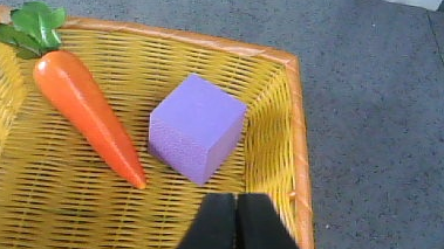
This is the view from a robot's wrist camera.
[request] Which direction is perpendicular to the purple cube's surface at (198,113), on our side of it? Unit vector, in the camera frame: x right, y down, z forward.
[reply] (0.16, -0.58, -0.80)
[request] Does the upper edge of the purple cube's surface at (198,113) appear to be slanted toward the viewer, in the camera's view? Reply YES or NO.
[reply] NO
